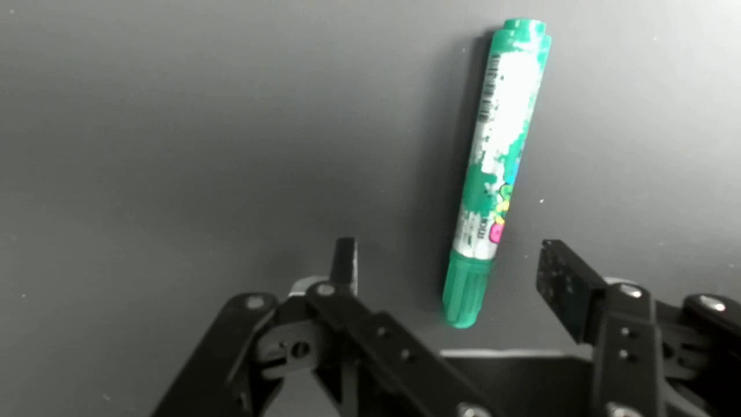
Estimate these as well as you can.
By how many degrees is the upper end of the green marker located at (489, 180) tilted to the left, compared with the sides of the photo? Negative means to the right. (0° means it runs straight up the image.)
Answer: -12
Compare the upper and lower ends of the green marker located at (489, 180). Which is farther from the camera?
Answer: Lower.
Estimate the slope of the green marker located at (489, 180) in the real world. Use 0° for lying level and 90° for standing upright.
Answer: 2 degrees.
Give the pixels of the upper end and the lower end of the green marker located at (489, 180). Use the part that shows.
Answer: (524, 18) and (458, 327)
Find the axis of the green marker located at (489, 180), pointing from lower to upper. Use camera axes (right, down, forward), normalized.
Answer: [0.11, -0.94, -0.32]
